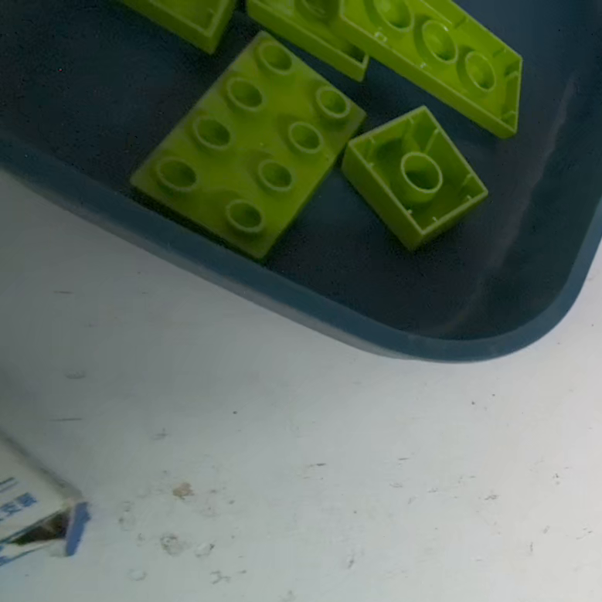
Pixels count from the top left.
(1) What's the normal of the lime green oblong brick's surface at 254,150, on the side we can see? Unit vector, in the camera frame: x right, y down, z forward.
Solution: [0.11, -0.25, -0.96]
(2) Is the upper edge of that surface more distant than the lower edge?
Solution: Yes
